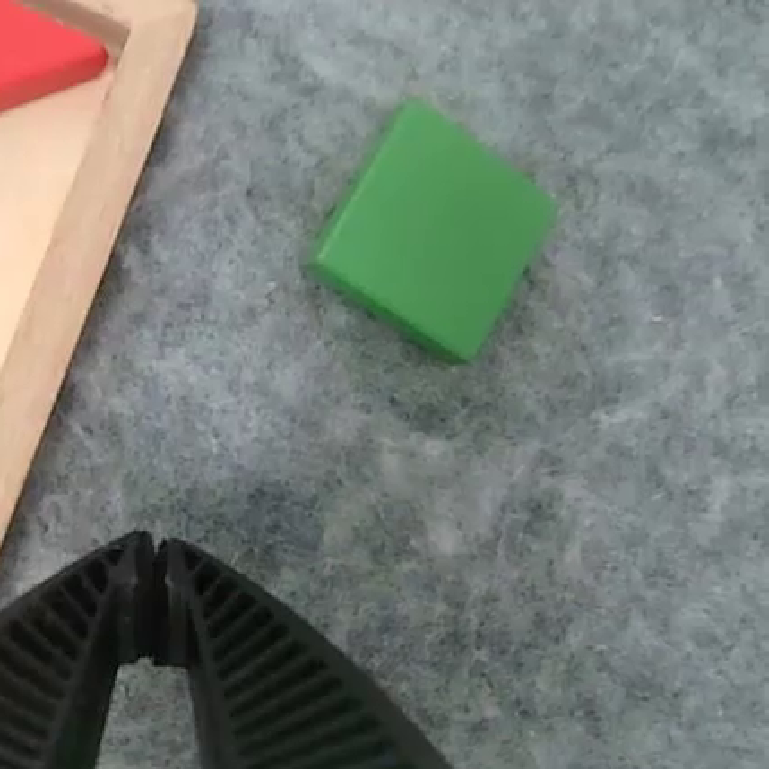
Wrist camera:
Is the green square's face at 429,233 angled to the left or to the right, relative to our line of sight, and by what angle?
right by 25 degrees
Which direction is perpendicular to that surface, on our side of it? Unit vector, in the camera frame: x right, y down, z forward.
(0.37, -0.06, -0.93)
